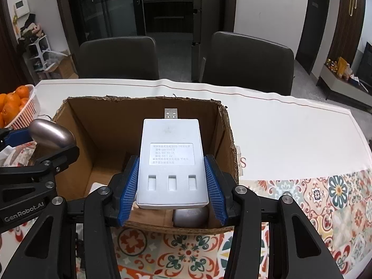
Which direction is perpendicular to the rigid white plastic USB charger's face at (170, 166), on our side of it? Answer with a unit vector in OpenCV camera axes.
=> [0.08, -0.46, -0.88]
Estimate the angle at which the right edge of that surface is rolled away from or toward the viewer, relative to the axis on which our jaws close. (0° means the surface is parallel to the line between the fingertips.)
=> 0°.
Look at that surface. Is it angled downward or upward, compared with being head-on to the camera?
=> Up.
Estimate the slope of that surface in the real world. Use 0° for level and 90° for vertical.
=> 10°.
